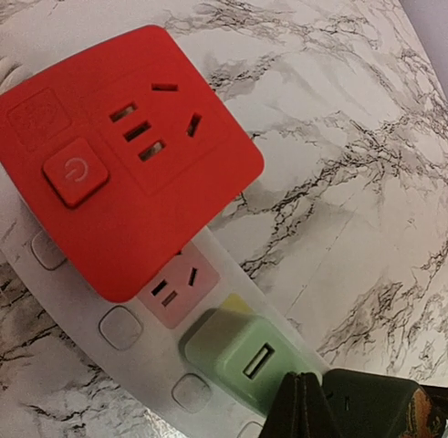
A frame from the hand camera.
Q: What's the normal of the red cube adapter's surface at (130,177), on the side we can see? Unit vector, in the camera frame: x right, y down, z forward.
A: (0.42, -0.20, -0.88)
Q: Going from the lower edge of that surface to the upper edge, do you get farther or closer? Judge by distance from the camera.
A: farther
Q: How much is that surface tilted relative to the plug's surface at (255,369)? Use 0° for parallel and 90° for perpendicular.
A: 5 degrees
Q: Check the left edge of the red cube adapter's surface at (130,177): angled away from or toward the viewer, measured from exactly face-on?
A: toward
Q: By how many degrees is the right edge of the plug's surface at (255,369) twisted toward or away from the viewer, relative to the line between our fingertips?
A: 35 degrees away
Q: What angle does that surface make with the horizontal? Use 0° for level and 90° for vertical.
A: 3 degrees
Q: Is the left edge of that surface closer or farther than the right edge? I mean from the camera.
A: closer
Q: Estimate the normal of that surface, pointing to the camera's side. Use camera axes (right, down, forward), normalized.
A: (0.35, -0.20, -0.92)
